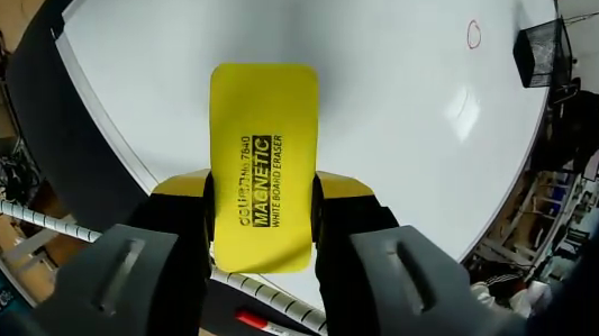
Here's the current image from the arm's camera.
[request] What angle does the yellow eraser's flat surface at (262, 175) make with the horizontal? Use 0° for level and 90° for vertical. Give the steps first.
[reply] Normal (right, down, forward): [0.14, 0.24, -0.96]
Up: [0.17, 0.30, -0.94]
Result: 4°
